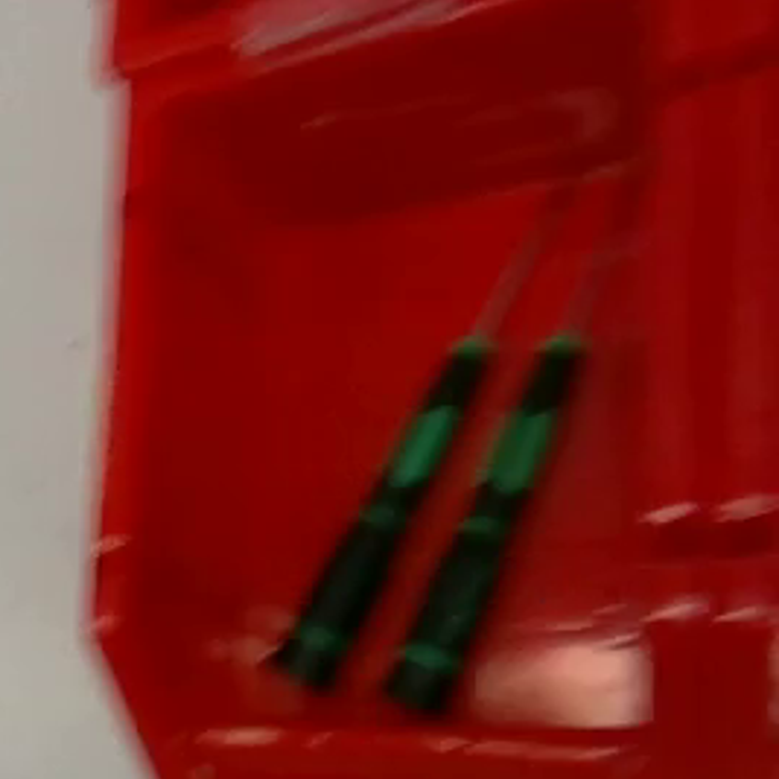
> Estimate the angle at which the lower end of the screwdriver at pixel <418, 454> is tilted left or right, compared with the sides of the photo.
left by 28°
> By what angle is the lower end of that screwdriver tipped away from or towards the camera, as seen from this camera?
towards by 18°
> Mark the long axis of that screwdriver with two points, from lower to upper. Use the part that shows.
<296, 681> and <559, 193>
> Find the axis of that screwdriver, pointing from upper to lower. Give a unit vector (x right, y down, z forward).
x=-0.40, y=0.86, z=-0.32
